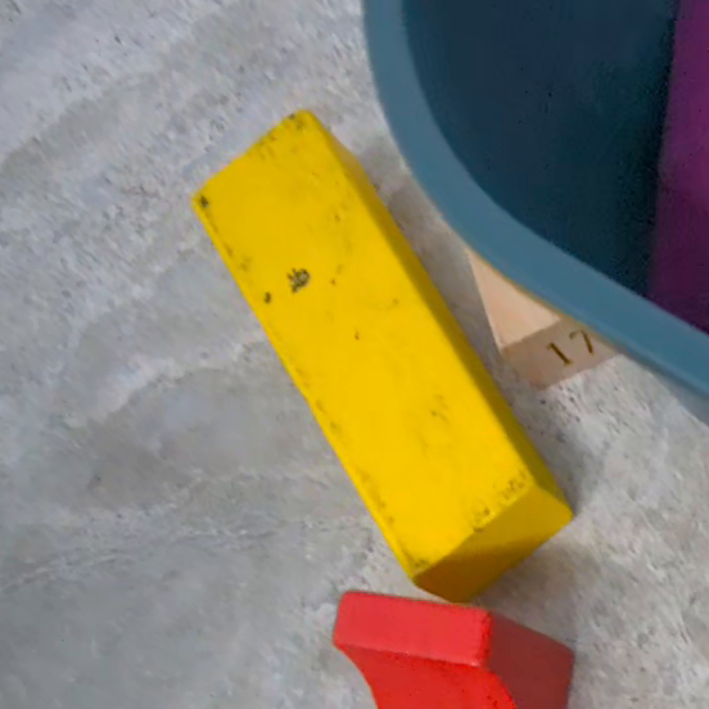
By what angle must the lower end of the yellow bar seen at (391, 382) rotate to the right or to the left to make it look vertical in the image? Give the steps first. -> Ends: lower (505, 580); upper (245, 130)
Result: Turn it left by 30°
